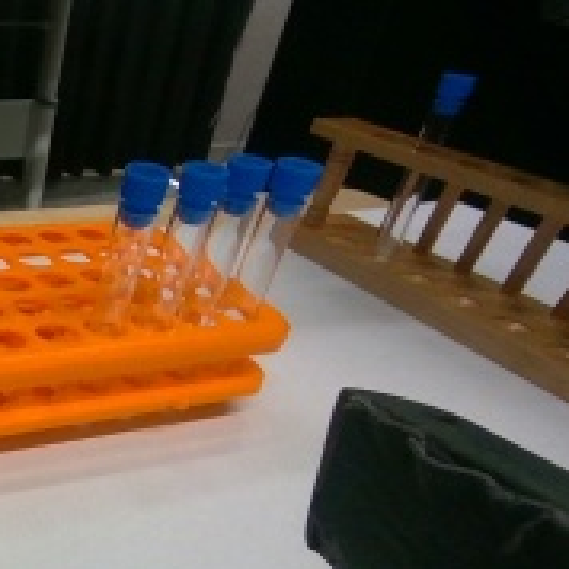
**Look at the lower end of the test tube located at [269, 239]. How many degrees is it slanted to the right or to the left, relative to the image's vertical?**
22 degrees to the left.

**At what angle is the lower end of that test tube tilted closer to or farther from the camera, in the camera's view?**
28 degrees farther from the camera.

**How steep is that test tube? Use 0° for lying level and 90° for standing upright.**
81 degrees.

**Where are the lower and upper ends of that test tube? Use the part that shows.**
[239, 314] and [302, 158]

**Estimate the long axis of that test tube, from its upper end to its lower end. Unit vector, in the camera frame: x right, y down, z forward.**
[-0.30, 0.81, 0.50]

